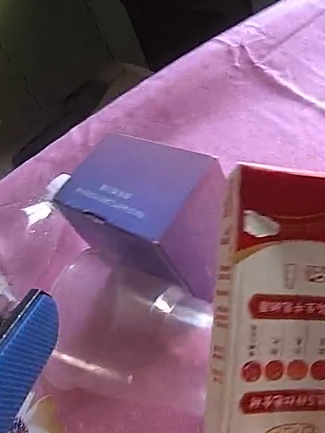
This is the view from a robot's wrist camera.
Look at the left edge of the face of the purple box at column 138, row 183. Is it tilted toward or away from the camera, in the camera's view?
away from the camera
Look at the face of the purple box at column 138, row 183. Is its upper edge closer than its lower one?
no
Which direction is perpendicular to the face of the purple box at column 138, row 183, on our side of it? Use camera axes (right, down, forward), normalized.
[-0.36, -0.58, -0.73]
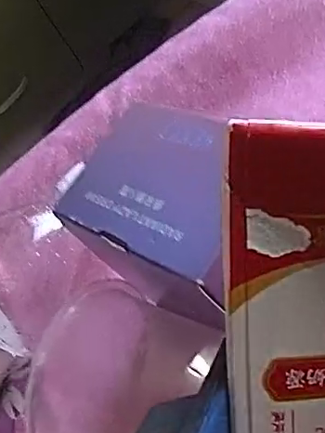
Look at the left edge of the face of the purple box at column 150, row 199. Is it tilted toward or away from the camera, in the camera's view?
away from the camera
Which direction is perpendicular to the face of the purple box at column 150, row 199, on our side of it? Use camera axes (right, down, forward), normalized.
[-0.49, -0.54, -0.69]
